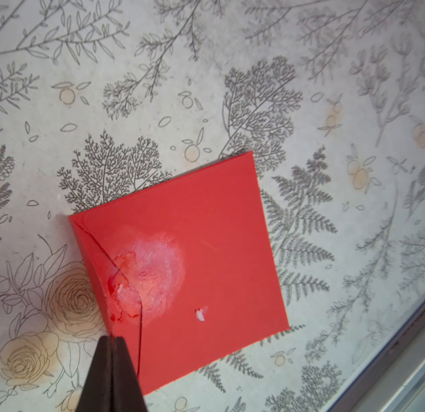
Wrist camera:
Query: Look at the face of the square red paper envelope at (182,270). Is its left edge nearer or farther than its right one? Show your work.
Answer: Normal (right, down, forward): [0.53, 0.07, -0.84]
Result: Nearer
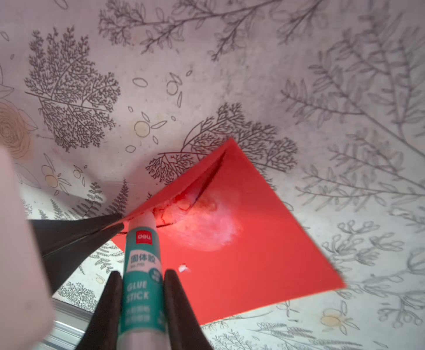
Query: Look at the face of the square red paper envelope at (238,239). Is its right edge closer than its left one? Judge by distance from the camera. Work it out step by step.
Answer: Normal (right, down, forward): [0.11, 0.47, -0.87]
Result: No
